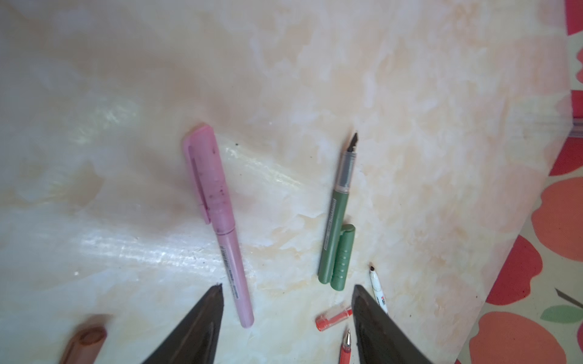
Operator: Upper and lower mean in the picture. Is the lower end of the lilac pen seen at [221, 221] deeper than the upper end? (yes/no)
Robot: yes
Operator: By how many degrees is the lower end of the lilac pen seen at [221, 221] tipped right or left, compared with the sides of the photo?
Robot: right by 16°
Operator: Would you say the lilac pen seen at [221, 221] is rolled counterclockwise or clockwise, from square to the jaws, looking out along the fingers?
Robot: counterclockwise
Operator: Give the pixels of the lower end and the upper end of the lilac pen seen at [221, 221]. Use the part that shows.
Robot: [251, 325] and [193, 125]
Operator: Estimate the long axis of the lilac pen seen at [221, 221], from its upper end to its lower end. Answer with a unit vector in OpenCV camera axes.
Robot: x=0.14, y=0.91, z=0.39
